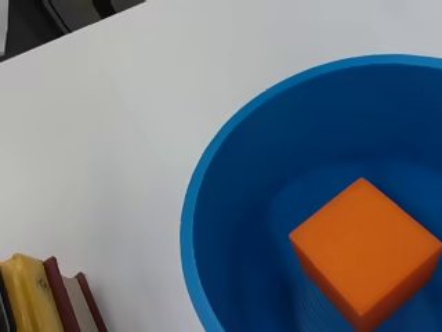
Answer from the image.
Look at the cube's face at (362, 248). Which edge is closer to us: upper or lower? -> lower
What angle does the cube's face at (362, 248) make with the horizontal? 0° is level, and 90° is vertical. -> 1 degree
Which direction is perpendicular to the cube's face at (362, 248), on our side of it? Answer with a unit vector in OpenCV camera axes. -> [-0.29, -0.53, -0.79]
